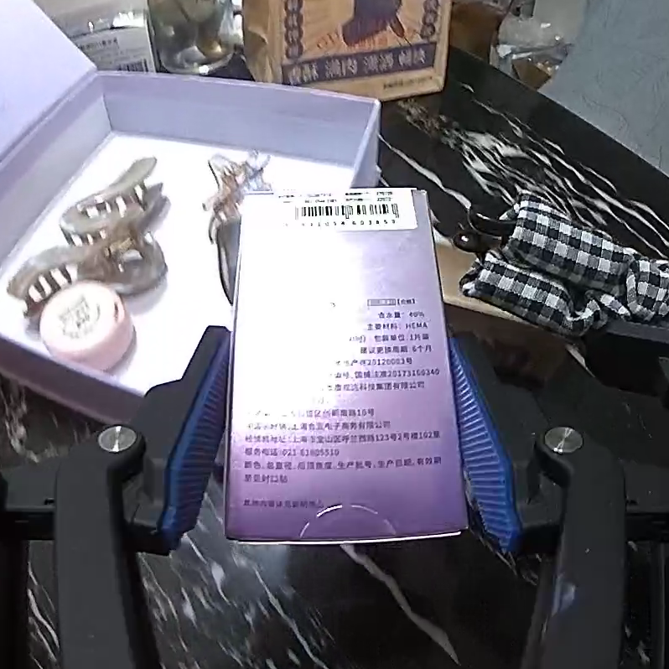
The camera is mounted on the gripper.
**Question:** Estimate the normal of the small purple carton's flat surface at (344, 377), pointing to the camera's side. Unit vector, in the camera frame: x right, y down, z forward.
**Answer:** (0.02, -0.39, -0.92)

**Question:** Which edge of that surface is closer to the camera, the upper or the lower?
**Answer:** Lower.

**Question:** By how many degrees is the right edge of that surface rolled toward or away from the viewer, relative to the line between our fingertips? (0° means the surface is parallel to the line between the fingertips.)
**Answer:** 0 degrees.

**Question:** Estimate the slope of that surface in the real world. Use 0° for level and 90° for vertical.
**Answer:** 9 degrees.

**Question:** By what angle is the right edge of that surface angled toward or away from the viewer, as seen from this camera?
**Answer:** 2 degrees away.

